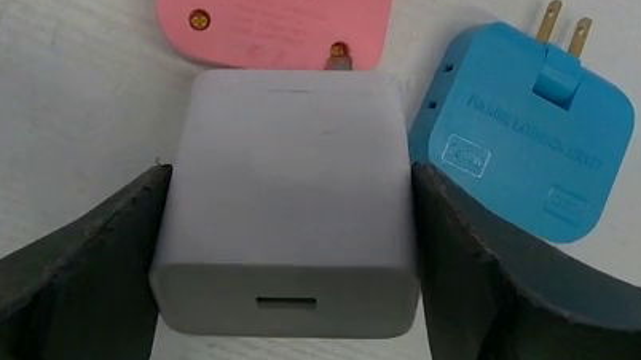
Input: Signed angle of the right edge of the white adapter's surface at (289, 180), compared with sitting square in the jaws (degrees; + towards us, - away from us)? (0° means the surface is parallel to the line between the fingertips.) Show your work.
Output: Normal (right, down, forward): x=0.01, y=-0.53, z=-0.85
Line between the fingertips: x=1.00, y=0.00, z=0.00
Result: 0
